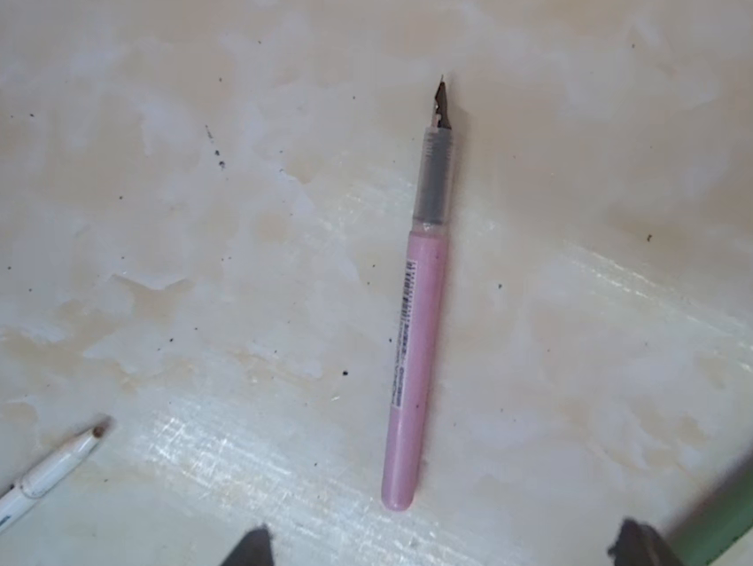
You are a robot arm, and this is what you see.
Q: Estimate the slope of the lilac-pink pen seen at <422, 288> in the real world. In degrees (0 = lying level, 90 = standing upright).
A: 1°
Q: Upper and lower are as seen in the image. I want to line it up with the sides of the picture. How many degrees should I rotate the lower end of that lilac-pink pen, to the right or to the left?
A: Turn it 6° to the right
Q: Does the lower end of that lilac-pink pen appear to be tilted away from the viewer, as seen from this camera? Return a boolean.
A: True
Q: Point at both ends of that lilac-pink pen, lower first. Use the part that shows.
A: <398, 510> and <444, 80>
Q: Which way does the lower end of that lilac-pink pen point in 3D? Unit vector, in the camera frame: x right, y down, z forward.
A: [-0.11, 0.98, 0.14]
